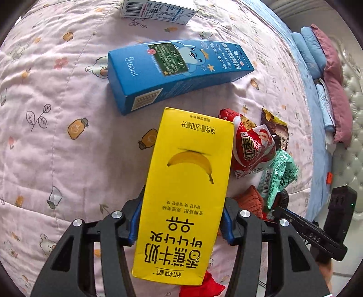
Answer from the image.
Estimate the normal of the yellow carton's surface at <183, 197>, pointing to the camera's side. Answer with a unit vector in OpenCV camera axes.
x=0.06, y=-0.20, z=-0.98

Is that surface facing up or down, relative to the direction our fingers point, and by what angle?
25° up.

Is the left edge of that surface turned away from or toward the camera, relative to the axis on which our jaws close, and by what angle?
2° toward.

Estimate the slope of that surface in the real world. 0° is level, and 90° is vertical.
22°.

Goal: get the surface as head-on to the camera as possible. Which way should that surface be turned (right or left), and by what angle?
Turn it 4° left.

